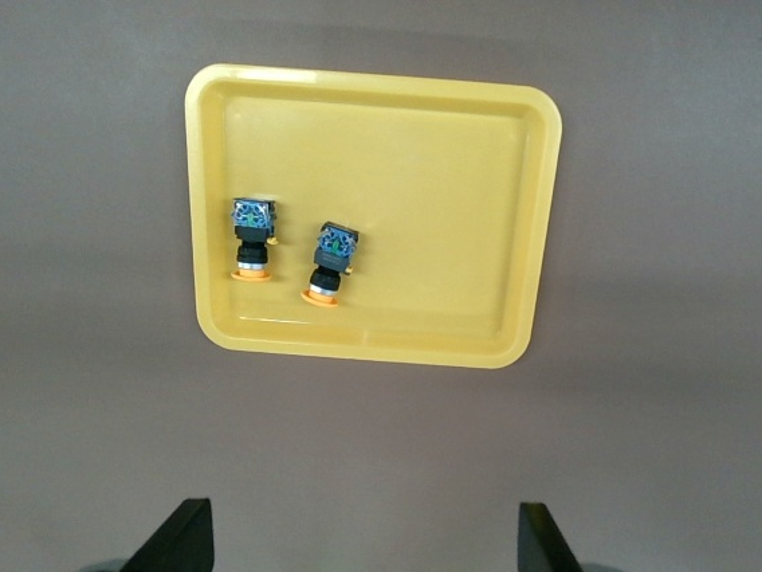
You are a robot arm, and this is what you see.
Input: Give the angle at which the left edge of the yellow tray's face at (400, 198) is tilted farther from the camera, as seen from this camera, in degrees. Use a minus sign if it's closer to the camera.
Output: 1
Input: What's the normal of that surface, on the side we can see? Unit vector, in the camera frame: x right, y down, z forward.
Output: x=-0.06, y=0.25, z=-0.97
